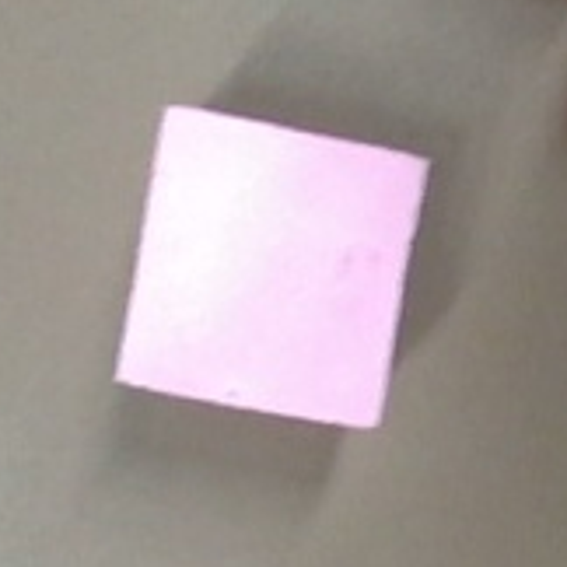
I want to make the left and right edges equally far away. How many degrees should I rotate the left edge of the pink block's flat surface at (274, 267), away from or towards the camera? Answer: Turn it 1 degree away from the camera.
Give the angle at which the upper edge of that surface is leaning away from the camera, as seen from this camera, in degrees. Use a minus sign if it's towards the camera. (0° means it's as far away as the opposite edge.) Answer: 0
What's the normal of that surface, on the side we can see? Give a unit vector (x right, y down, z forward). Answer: (0.03, 0.01, -1.00)
